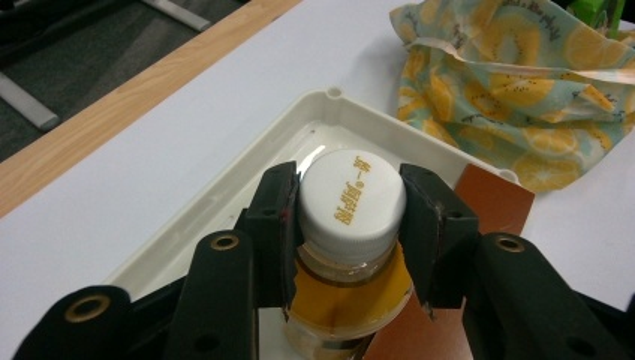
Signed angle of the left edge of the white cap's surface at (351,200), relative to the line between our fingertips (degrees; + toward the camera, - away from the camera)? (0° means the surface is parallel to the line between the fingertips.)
3

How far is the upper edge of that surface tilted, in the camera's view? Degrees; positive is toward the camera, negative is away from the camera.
-31

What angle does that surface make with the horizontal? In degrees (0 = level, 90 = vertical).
2 degrees

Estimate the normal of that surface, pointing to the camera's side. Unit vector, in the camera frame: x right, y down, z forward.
x=0.04, y=-0.57, z=-0.82

